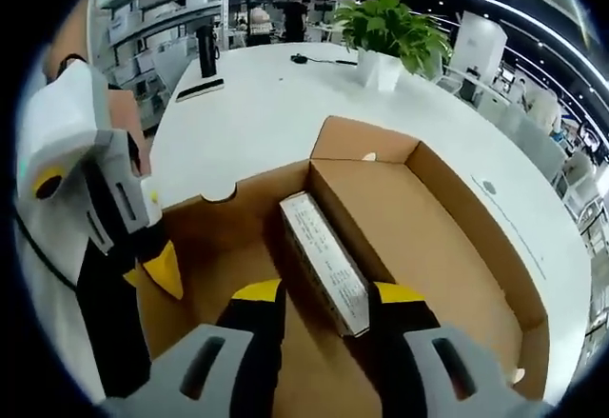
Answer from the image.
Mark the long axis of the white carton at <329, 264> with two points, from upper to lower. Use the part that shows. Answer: <294, 194> and <366, 331>
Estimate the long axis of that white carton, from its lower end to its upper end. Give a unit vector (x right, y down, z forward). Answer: (-0.39, -0.76, 0.51)
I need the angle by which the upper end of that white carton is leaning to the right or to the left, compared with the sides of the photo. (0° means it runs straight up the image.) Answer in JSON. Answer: {"direction": "left", "degrees": 28}
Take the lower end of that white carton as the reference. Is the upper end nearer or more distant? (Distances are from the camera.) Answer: more distant
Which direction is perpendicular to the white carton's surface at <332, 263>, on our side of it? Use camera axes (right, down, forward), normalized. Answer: (-0.03, -0.56, -0.83)
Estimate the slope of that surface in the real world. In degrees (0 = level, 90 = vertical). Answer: 4°
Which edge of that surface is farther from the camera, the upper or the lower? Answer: upper
